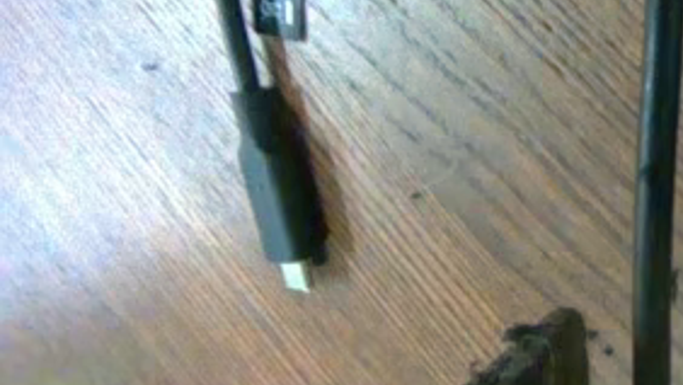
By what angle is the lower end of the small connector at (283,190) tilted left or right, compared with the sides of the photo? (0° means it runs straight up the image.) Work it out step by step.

Ends: lower (307,290); upper (259,89)
Result: 14 deg right

